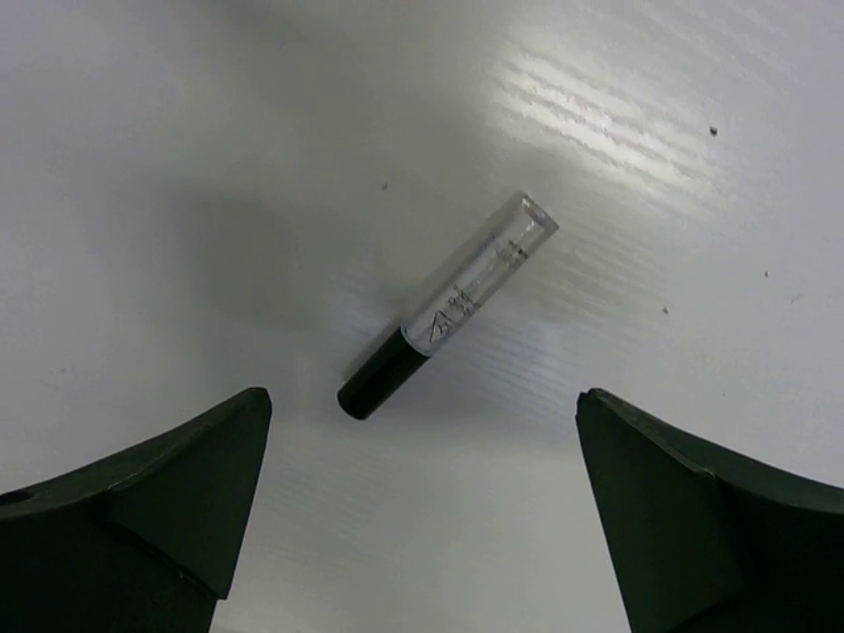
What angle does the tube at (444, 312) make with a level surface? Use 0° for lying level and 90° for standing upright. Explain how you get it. Ends: upper (540, 207); lower (349, 414)
Axis, lower to upper (right, down, forward): (0.64, -0.70, -0.31)
Up: (-0.04, 0.42, -0.91)
Result: 2 deg.
